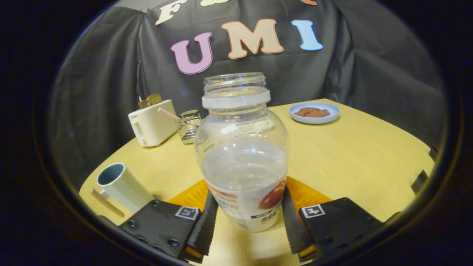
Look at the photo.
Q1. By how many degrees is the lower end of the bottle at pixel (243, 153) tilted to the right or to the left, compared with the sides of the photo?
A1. right by 9°

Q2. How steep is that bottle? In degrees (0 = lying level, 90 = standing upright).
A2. 70°

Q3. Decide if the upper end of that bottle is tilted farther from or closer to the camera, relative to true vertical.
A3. farther

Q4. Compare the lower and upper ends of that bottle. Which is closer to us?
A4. upper

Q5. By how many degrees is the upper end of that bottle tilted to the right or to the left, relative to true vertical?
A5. right by 7°

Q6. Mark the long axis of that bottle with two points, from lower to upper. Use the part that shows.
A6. (257, 231) and (232, 74)

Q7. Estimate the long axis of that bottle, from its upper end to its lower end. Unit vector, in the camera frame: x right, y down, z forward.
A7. (0.12, 0.98, 0.13)

